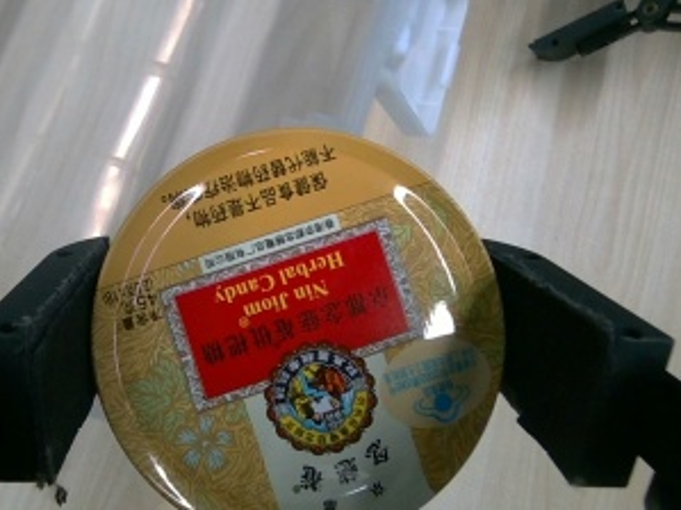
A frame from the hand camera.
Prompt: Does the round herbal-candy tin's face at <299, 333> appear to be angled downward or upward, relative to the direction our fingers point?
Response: up

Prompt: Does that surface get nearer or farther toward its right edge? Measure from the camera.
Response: farther

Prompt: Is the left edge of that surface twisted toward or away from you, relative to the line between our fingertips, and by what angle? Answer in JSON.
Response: {"direction": "toward", "degrees": 2}

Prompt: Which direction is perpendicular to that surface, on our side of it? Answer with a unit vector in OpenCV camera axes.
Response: [0.22, -0.03, -0.97]

